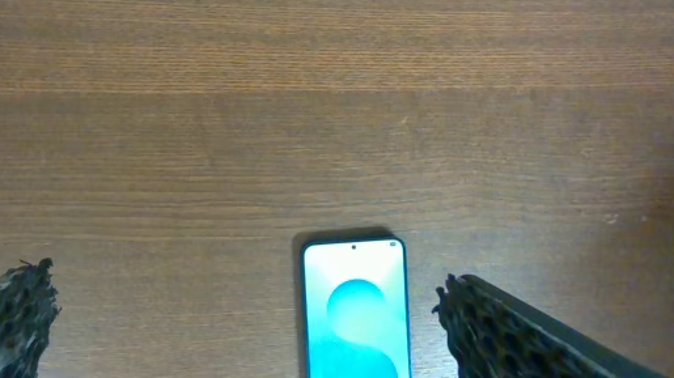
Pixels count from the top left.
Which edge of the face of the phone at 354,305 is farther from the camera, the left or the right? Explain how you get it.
Normal (right, down, forward): (0.25, 0.09, -0.96)
Result: Right.
